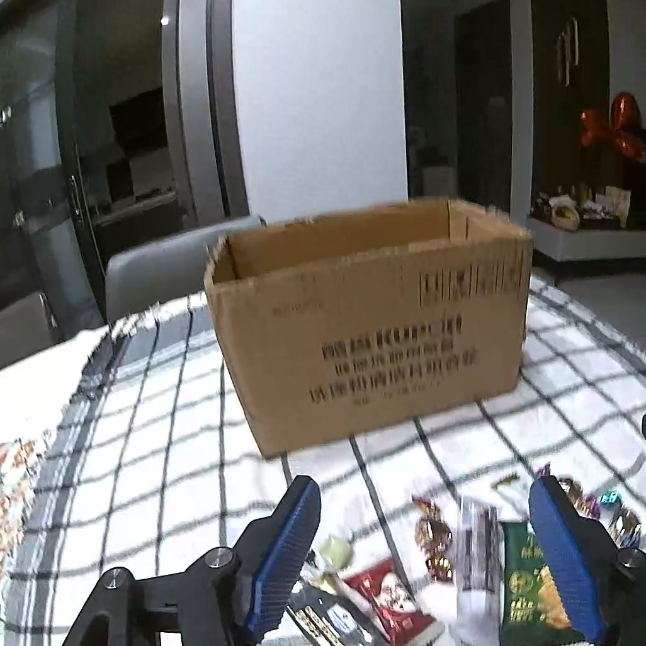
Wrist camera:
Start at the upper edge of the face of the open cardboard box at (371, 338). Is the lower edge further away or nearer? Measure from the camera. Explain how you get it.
Normal (right, down, forward): [0.15, 0.46, -0.87]
Result: Further away
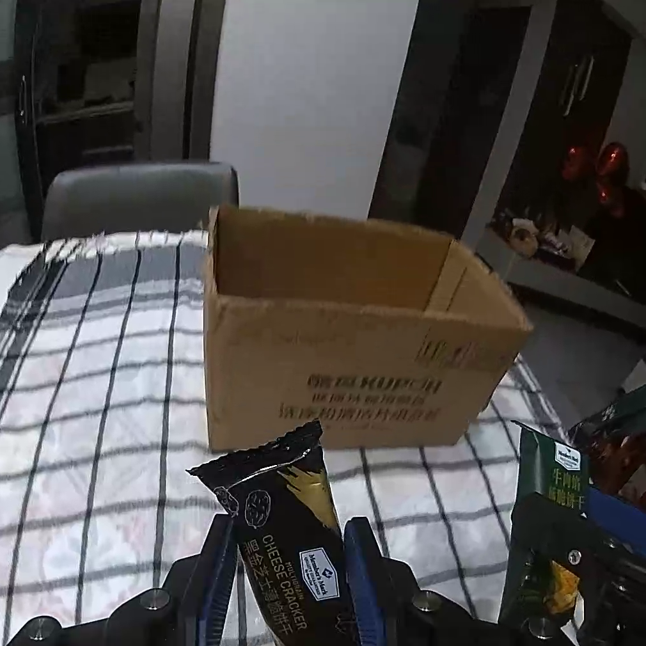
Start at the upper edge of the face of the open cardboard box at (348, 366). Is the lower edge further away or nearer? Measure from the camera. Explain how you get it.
Normal (right, down, forward): [0.17, 0.62, -0.76]
Result: Further away
